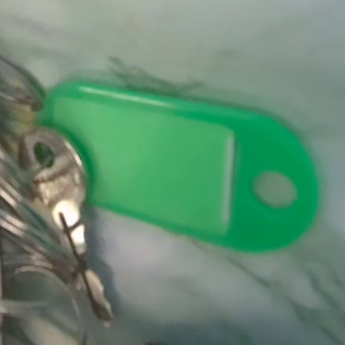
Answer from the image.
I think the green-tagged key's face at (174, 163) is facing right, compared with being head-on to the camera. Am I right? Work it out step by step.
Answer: Normal (right, down, forward): [-0.31, 0.37, -0.88]
Result: no
